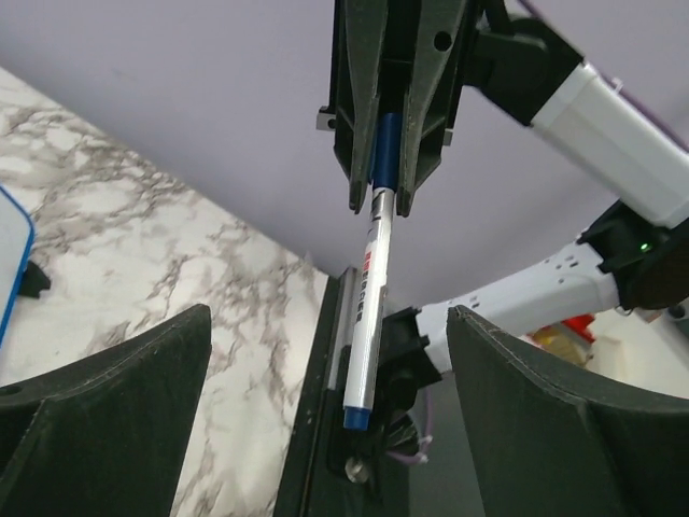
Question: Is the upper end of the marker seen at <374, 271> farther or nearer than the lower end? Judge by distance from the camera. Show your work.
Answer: Ends: upper <392, 114>; lower <356, 429>
Axis, lower to upper (right, down, forward): x=0.13, y=-0.90, z=0.42
Result: farther

